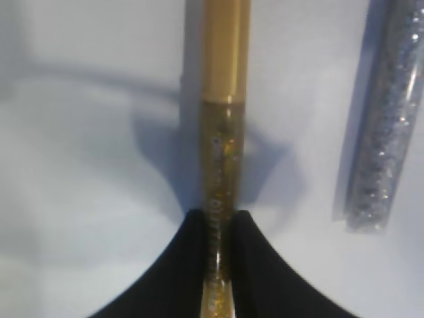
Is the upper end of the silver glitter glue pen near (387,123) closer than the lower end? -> Yes.
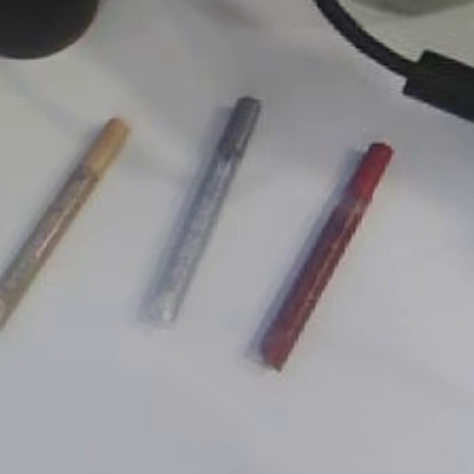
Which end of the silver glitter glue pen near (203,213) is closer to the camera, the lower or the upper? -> The lower end.
